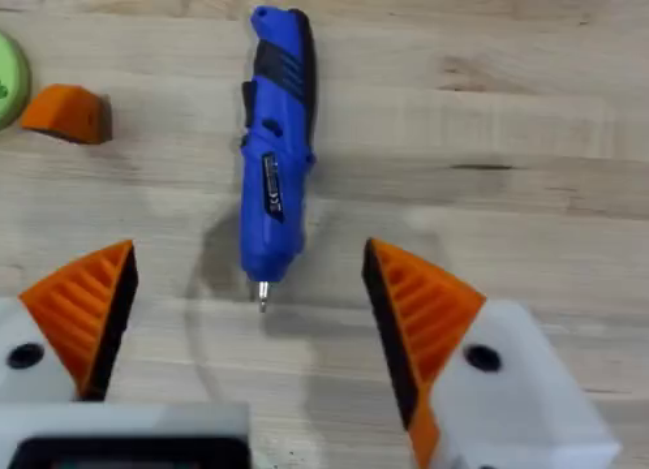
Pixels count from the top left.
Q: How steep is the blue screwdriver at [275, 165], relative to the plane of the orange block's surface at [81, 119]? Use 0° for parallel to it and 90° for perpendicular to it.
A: 2 degrees
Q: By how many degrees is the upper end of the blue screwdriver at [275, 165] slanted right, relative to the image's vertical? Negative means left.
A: 5
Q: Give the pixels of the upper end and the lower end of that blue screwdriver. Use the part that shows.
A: [289, 8] and [263, 310]
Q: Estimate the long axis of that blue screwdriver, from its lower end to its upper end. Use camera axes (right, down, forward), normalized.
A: (0.09, -1.00, -0.01)
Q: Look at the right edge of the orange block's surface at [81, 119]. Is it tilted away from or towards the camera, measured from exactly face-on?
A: Away
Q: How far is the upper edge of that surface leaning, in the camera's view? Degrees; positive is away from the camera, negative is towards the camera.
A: -1
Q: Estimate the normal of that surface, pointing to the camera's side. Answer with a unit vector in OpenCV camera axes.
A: (0.99, 0.05, 0.11)
